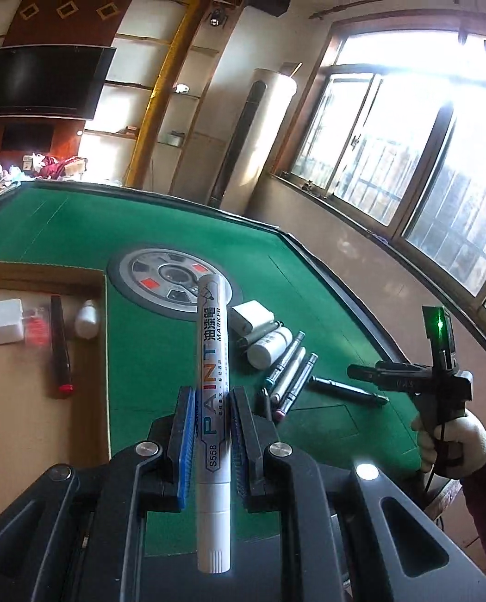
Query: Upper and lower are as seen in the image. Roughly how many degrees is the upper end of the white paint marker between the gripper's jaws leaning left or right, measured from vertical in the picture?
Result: 0°.
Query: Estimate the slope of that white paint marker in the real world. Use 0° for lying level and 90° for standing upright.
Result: 28°.
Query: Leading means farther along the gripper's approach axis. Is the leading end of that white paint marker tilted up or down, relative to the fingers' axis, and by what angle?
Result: 50° up.
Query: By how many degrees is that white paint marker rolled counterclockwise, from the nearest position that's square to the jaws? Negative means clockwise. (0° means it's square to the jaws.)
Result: 0
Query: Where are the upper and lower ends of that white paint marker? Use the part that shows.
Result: (213, 272) and (212, 574)
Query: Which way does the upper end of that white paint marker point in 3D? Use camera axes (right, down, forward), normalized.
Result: [-0.05, -0.88, 0.47]
